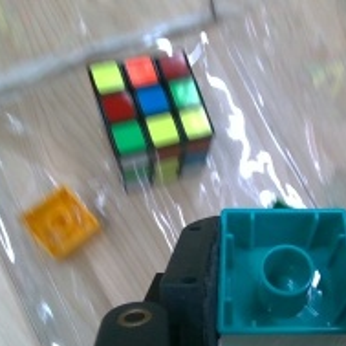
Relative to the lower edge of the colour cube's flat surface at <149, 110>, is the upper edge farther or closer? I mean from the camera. farther
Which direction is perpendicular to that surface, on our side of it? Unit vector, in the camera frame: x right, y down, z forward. [0.05, -0.33, -0.94]
